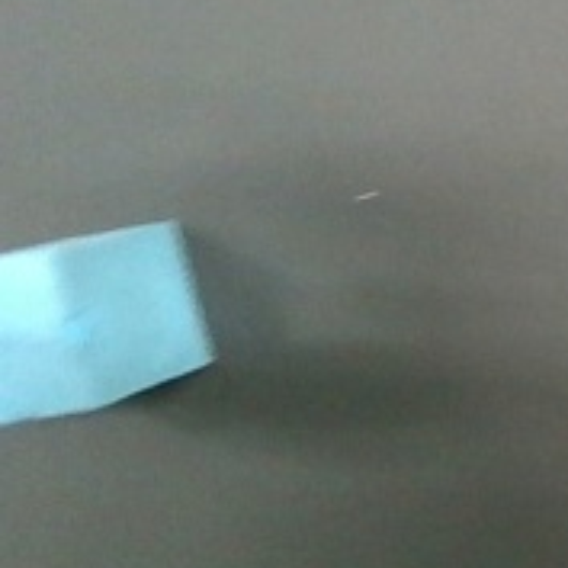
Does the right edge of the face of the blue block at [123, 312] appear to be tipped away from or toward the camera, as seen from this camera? Away.
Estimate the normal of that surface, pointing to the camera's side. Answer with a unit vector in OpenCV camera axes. [0.77, -0.13, -0.62]
